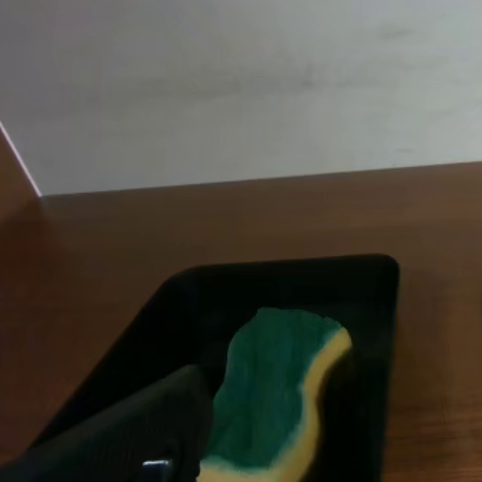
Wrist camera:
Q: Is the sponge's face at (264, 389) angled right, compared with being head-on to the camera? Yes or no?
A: No.
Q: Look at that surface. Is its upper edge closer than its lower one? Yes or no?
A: No.
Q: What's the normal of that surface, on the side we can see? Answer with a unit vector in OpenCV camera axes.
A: (-0.26, -0.83, -0.49)
